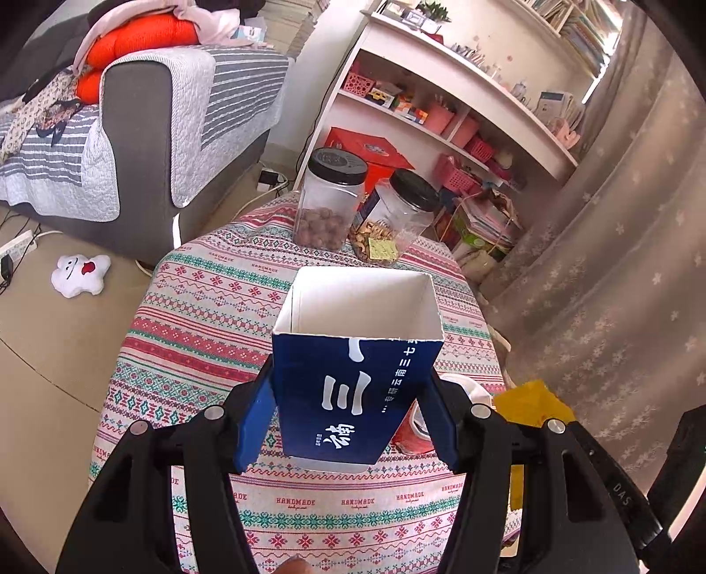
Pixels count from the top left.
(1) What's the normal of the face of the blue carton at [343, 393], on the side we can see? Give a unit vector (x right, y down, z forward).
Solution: [0.01, 0.47, -0.88]
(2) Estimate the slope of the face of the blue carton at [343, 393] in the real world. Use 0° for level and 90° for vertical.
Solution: 72°
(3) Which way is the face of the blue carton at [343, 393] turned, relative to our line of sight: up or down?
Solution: down
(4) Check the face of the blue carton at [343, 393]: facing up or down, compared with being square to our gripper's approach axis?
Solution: down
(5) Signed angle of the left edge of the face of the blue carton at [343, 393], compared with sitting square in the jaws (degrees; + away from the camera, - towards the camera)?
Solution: 1
